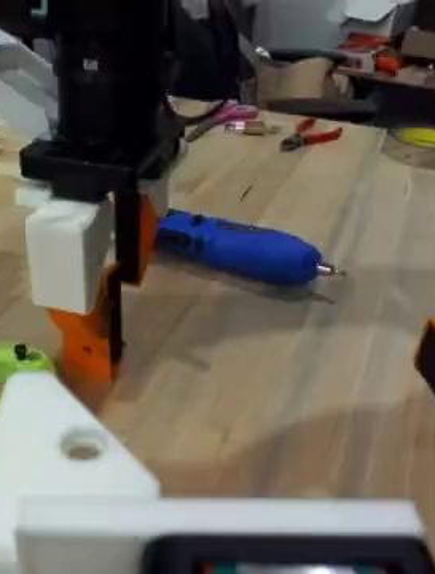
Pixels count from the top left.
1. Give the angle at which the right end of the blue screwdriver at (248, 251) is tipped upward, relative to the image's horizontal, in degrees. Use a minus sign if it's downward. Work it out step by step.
Ends: right (344, 275); left (157, 228)
Result: -14
